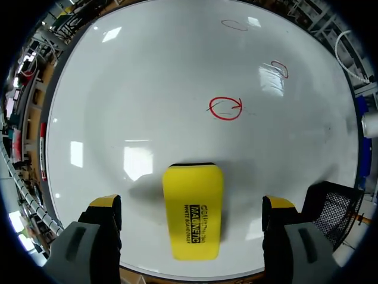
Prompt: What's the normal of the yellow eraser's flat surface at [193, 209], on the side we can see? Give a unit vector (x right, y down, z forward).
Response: (-0.05, -0.06, -1.00)

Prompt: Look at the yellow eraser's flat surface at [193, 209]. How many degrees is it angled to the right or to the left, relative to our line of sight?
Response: Left by 1 degree.

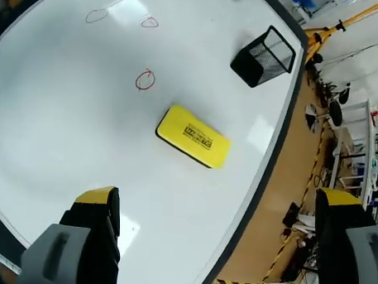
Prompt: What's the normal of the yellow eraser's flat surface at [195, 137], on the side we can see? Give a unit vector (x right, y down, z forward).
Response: (0.36, -0.07, -0.93)

